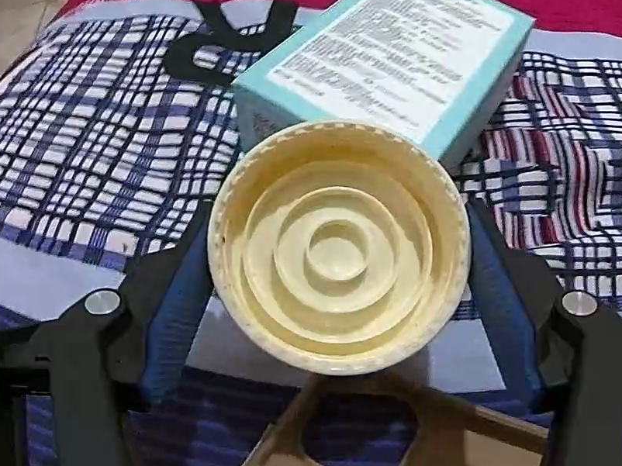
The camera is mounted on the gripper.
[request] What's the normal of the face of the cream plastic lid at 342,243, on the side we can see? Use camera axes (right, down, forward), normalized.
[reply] [-0.12, -0.30, -0.95]
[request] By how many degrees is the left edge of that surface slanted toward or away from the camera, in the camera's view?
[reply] Away by 3°
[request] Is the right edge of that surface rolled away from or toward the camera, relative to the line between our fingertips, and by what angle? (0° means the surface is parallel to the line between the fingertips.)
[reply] Toward by 5°
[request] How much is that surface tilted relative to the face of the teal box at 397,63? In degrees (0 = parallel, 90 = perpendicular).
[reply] 13°
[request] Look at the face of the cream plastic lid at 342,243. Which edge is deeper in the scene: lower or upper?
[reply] Upper
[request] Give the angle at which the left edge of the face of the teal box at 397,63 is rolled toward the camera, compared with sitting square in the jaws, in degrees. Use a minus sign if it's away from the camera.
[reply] 2
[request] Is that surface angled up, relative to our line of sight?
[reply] Yes
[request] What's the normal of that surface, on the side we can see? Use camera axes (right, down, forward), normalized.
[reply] [0.01, -0.47, -0.88]
